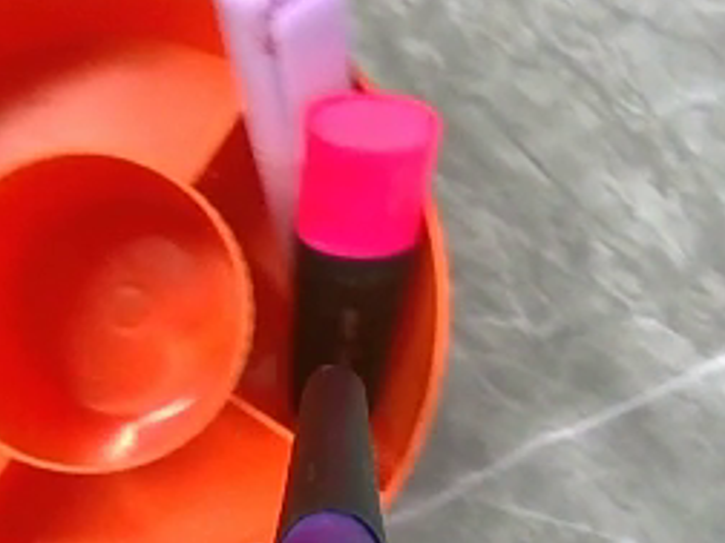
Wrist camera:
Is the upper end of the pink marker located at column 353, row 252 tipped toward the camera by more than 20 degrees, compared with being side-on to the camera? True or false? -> True.
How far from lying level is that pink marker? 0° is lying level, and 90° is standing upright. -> 36 degrees.
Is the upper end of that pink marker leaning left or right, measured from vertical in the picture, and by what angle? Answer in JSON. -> {"direction": "right", "degrees": 9}
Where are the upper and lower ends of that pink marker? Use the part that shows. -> column 378, row 91 and column 329, row 405
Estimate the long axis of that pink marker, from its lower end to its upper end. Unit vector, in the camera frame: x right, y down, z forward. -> [0.13, -0.78, -0.61]
